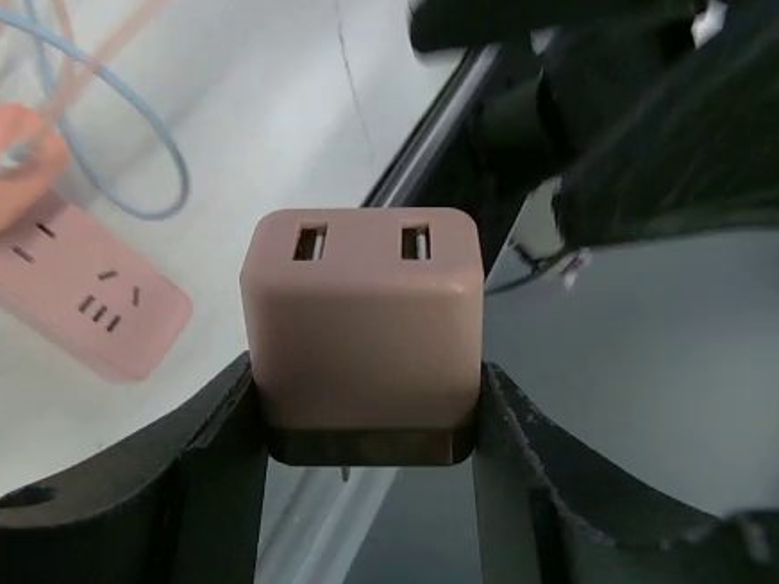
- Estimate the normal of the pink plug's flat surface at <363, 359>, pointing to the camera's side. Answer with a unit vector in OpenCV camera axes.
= x=0.01, y=0.52, z=-0.85
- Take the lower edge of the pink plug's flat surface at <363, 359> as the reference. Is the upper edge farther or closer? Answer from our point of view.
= Closer.
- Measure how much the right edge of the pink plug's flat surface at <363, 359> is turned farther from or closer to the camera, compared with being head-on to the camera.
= Closer by 2 deg.
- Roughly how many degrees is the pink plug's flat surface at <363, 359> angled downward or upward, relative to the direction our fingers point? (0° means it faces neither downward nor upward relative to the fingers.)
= Up by 19 deg.
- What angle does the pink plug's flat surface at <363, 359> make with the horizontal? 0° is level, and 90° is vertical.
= 55 deg.
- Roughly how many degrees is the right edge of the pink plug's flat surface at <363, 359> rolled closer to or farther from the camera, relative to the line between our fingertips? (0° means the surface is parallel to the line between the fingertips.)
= Farther by 2 deg.
